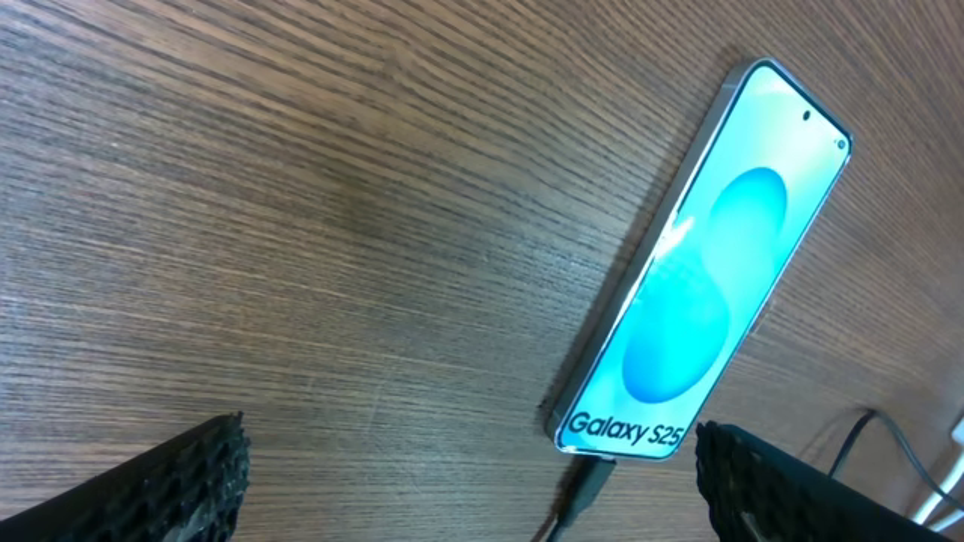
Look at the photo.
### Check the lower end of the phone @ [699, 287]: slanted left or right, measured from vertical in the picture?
Left.

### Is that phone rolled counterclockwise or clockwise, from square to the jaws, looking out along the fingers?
Clockwise.

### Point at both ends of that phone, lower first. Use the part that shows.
[594, 473] and [818, 73]

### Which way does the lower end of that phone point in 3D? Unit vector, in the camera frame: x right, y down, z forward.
(-0.42, 0.89, 0.18)

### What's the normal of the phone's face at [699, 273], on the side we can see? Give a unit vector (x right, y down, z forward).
(0.39, 0.36, -0.85)

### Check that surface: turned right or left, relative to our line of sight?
Right.

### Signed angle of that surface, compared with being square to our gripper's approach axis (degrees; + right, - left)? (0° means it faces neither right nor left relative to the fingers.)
23

